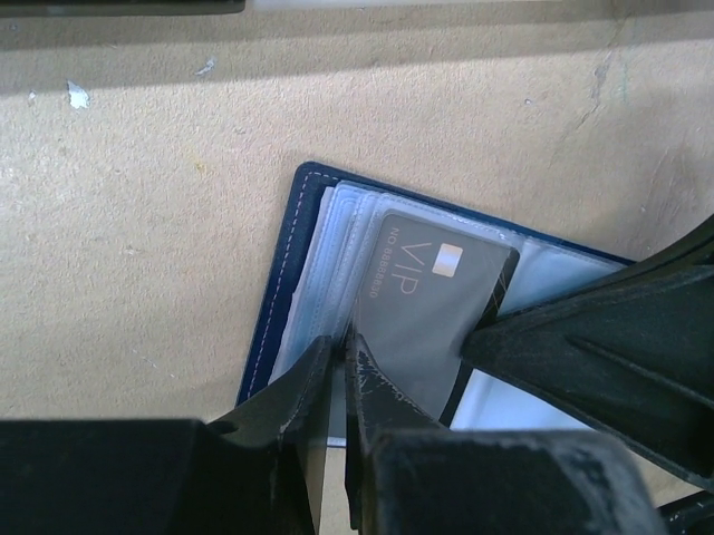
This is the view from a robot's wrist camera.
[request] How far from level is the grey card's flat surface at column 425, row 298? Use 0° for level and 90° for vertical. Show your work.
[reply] Normal (right, down, forward): (0.21, 0.22, -0.95)
Up: (0.29, 0.22, -0.93)
Result: 5 degrees
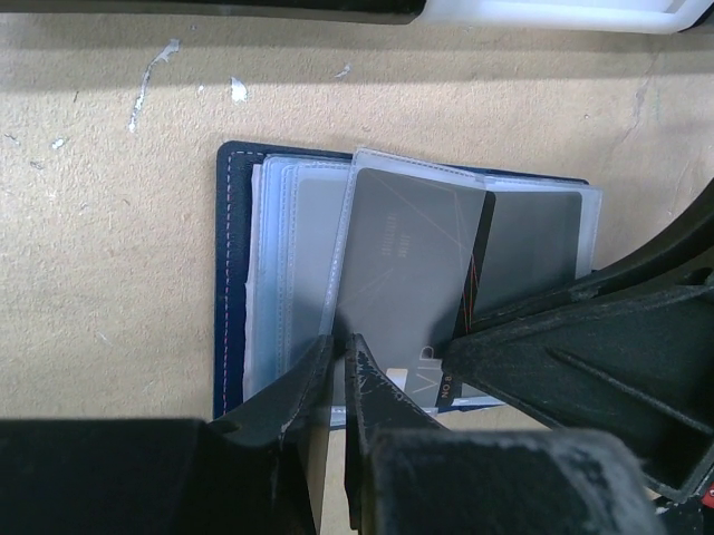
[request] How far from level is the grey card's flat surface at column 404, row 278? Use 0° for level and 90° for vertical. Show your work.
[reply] Normal (right, down, forward): (0.32, 0.17, -0.93)
Up: (0.37, 0.15, -0.91)
Result: 4 degrees
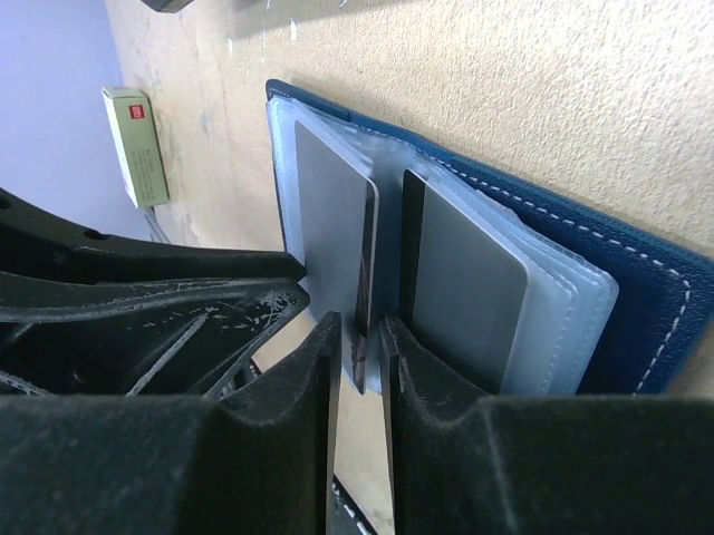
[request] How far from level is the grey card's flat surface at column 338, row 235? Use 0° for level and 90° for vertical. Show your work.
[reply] Normal (right, down, forward): (-0.89, 0.23, -0.39)
Up: (-0.84, 0.26, -0.48)
Result: 6 degrees
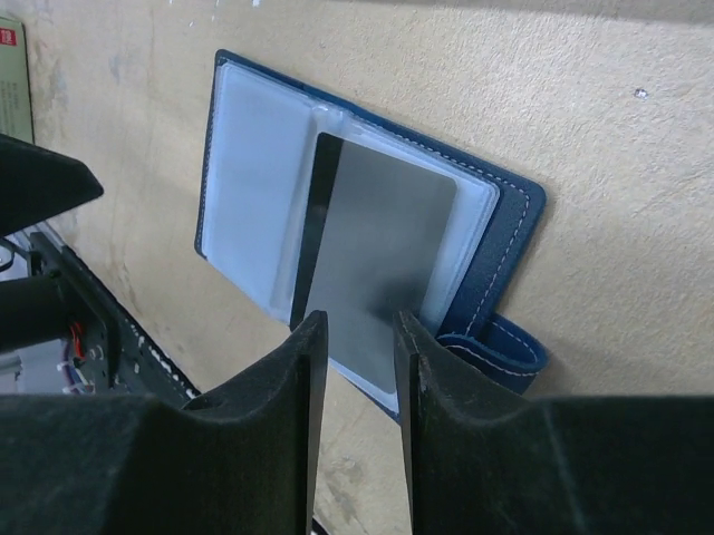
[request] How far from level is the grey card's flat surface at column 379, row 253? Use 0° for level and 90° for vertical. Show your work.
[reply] Normal (right, down, forward): (-0.64, 0.23, -0.73)
Up: (-0.67, 0.19, -0.72)
Result: 3 degrees
